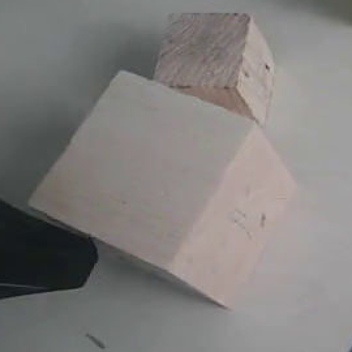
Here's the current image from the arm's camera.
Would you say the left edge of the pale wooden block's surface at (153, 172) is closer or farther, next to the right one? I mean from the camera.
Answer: Farther.
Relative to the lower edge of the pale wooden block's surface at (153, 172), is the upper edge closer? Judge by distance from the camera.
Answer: No.
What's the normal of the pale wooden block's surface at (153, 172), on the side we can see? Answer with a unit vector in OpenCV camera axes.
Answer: (-0.40, -0.37, -0.84)
